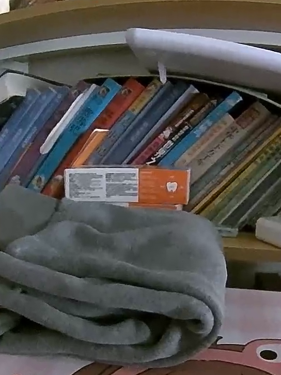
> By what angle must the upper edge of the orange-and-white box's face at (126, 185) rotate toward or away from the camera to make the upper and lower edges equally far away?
turn it away from the camera by 3°
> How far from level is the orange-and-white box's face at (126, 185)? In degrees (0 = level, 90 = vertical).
86°
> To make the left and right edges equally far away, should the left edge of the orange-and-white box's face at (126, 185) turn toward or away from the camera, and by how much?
turn it toward the camera by 11°
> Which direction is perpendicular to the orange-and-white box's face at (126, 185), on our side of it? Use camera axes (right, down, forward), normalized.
x=-0.16, y=0.06, z=-0.99
